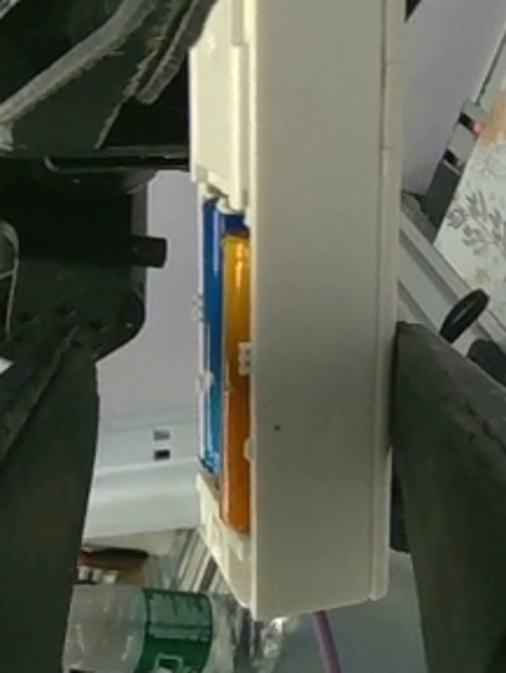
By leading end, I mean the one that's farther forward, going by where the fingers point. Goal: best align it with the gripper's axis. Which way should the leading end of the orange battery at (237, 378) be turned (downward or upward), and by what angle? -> Turn it 51 deg down
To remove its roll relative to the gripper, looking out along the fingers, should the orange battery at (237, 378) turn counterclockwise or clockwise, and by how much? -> Turn it 1 deg CCW
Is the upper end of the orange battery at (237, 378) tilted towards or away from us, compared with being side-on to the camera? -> Towards
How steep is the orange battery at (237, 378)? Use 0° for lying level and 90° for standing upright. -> 15 deg
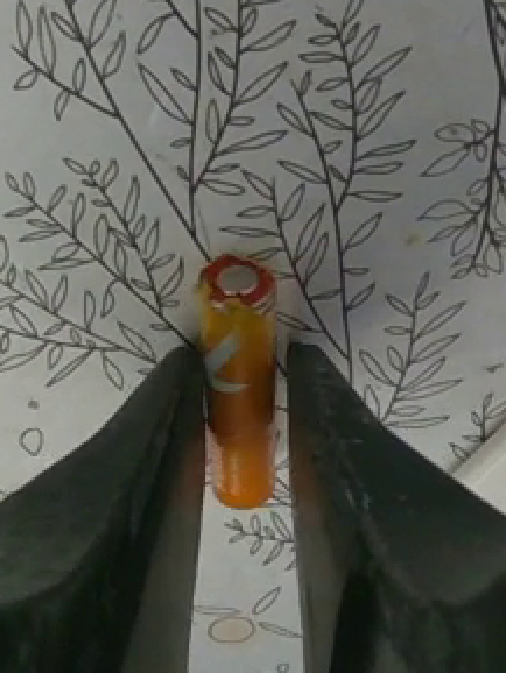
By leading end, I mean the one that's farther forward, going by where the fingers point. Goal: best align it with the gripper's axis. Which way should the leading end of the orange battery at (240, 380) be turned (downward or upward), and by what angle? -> Turn it 73 deg down
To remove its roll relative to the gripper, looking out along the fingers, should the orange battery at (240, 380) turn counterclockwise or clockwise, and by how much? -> Turn it 1 deg CW
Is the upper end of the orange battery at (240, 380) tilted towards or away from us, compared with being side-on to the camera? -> Towards
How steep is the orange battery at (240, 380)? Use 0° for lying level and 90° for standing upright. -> 5 deg
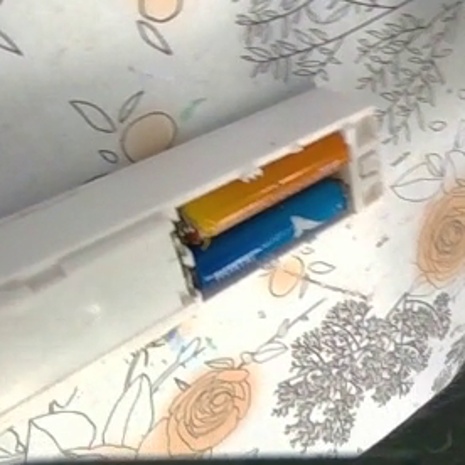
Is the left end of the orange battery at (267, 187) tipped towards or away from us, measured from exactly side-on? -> Towards
